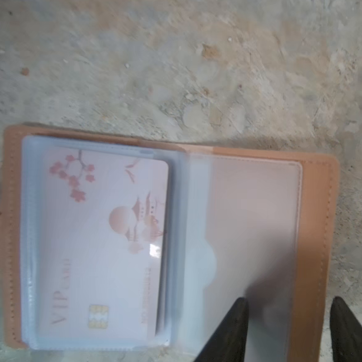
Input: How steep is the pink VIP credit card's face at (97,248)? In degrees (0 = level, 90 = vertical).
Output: 1 degree
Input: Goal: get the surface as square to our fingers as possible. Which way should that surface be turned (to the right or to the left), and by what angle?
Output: turn it 8 degrees to the left
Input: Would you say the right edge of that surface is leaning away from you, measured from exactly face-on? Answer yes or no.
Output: no
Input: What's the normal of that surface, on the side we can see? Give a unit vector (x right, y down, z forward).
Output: (-0.34, 0.07, -0.94)
